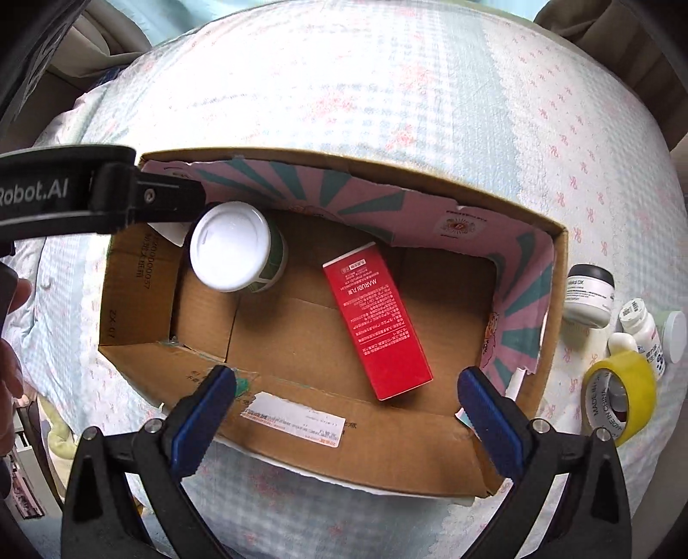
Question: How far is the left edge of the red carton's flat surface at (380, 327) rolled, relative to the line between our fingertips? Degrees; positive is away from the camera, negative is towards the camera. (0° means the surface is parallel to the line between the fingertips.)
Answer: 10

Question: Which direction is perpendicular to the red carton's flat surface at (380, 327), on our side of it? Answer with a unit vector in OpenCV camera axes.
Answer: [-0.17, -0.12, -0.98]

